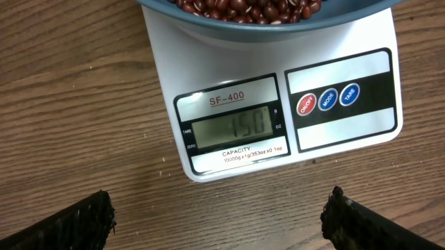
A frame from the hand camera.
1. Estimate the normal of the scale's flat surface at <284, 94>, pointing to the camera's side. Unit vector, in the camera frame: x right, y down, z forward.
x=0.00, y=0.16, z=-0.99
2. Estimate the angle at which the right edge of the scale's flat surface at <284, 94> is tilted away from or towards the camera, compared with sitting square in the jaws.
0 degrees
